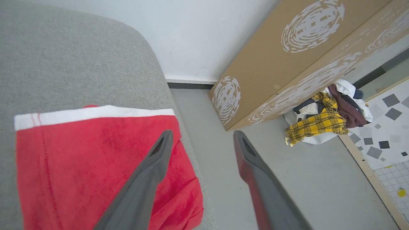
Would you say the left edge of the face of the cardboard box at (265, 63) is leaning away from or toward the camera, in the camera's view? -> away from the camera
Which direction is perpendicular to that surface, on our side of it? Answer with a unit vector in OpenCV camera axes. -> [-0.80, 0.17, -0.58]
